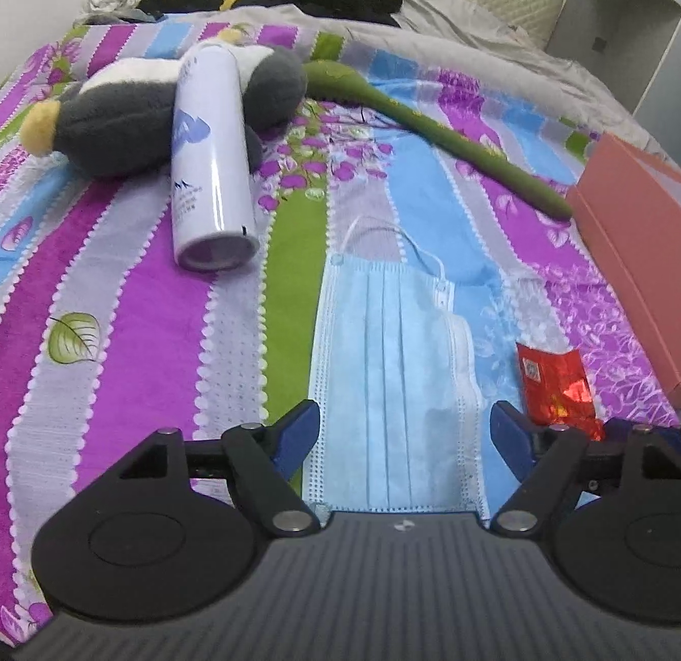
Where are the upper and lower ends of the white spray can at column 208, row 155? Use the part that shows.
column 213, row 41 and column 217, row 270

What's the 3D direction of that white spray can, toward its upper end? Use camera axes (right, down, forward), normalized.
x=-0.24, y=-0.95, z=0.18

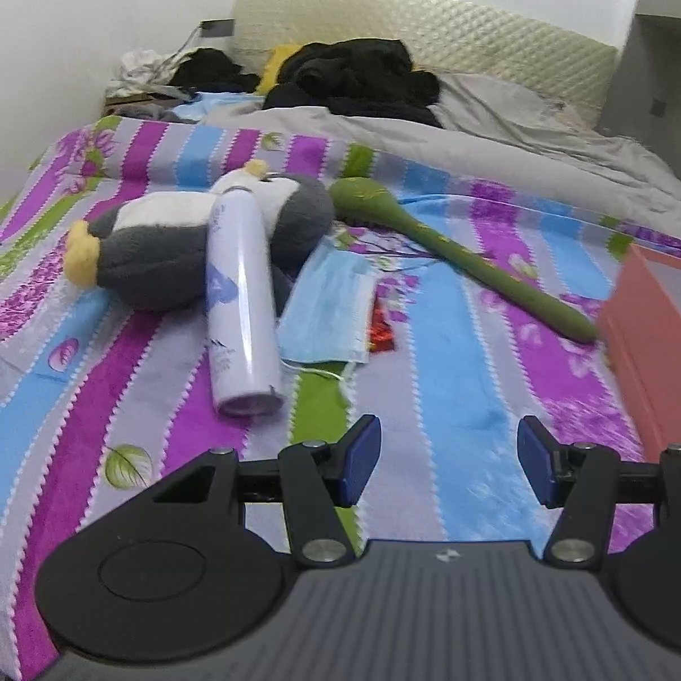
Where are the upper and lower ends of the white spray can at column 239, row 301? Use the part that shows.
column 237, row 186 and column 251, row 415

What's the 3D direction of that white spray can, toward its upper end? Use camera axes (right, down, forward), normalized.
x=-0.19, y=-0.89, z=0.41

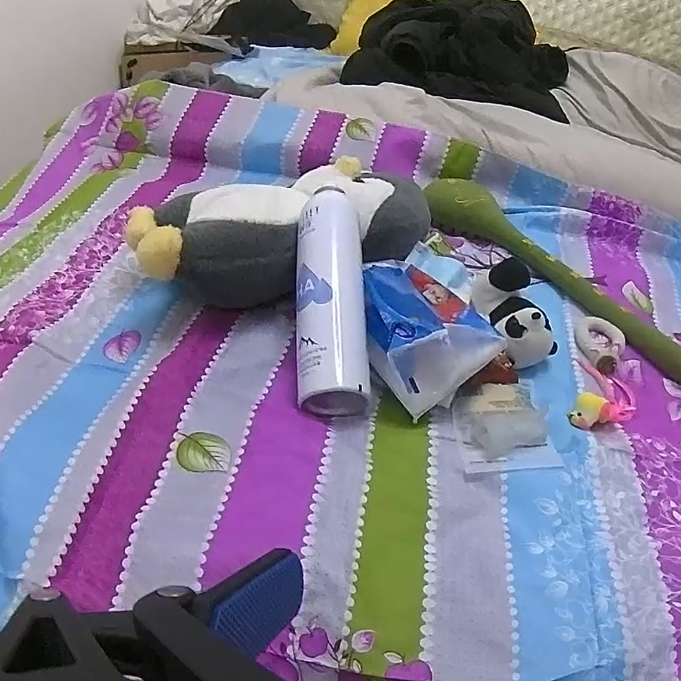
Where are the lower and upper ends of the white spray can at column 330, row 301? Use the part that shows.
column 335, row 416 and column 329, row 187

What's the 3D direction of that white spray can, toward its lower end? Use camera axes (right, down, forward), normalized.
x=0.05, y=0.87, z=-0.49

